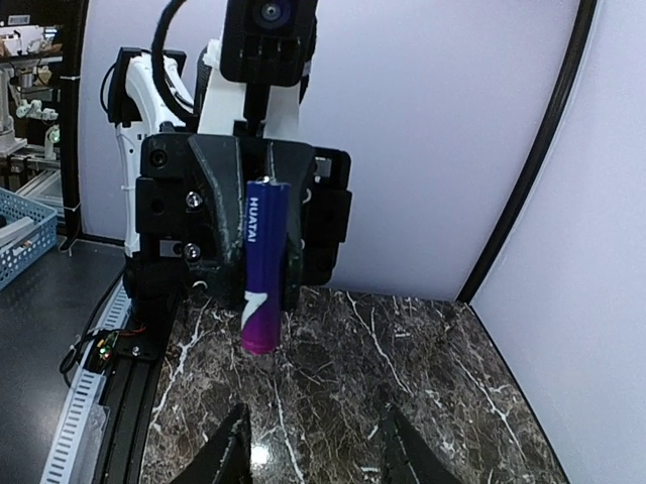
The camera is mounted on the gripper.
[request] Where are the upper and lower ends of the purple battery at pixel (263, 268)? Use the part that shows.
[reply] (266, 181) and (263, 354)
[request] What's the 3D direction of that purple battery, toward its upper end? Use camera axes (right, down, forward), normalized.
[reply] x=0.05, y=-0.99, z=-0.15
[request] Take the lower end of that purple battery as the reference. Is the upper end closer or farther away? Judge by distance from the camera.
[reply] Closer
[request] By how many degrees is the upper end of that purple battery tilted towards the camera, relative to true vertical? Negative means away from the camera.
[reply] -22
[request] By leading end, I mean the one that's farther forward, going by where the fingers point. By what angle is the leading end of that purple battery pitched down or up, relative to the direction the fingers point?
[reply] 73° up
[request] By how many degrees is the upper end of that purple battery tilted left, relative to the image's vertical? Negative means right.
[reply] -1
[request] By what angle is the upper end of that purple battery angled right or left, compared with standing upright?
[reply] 12° left
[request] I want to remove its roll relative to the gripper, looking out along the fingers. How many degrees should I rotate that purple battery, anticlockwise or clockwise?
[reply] Turn it 3° anticlockwise
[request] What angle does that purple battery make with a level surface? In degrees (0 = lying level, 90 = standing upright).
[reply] 65°
